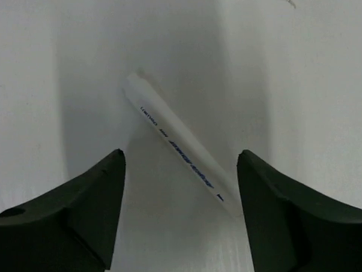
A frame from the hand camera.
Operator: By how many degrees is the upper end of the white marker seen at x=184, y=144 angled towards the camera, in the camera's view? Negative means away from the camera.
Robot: 5
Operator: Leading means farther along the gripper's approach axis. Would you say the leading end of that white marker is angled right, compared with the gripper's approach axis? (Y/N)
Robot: N
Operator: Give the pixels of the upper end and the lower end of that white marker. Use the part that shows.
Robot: x=127, y=77 and x=243, y=213
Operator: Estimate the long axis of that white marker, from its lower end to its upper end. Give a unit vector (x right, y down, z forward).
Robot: x=-0.65, y=-0.76, z=-0.05
